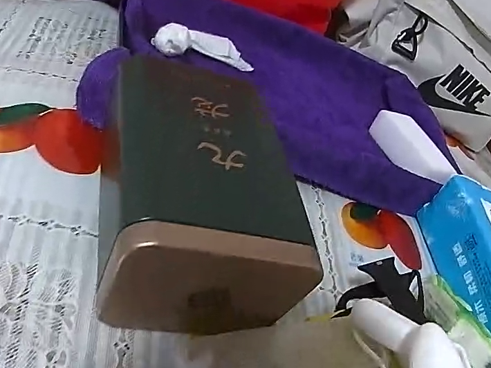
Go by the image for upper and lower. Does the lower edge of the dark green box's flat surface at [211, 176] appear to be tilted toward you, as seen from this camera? yes
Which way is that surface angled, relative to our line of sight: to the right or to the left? right
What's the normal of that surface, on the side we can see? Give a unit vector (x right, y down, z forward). [0.42, -0.65, -0.63]
